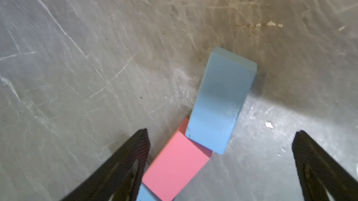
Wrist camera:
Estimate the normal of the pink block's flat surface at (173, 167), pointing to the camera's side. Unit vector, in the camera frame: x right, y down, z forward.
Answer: x=-0.42, y=0.46, z=-0.78
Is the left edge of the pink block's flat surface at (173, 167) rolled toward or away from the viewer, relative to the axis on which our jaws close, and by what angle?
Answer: 14° away from the viewer
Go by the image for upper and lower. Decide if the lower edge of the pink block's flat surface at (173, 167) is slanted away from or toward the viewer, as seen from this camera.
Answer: away from the viewer
